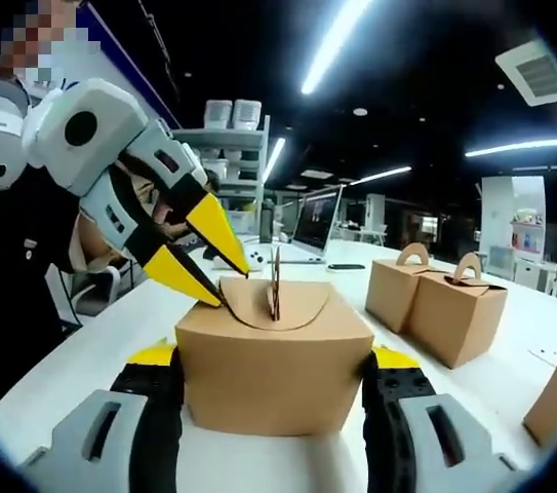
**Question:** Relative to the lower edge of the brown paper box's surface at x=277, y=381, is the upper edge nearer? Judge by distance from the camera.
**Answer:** Yes.

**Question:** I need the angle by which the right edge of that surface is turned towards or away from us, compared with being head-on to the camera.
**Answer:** Away from us by 1°.

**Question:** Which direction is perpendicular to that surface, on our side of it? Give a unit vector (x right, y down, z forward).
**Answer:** x=0.01, y=0.12, z=-0.99

